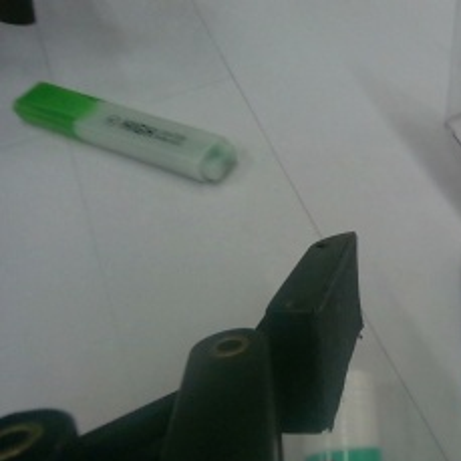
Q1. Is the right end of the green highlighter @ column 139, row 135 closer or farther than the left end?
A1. closer

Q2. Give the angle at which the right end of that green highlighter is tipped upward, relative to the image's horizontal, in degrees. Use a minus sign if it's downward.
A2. -17

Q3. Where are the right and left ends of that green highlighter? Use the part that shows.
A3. column 234, row 165 and column 16, row 97

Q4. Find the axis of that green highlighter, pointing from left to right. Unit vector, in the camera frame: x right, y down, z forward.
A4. (0.80, 0.29, -0.53)

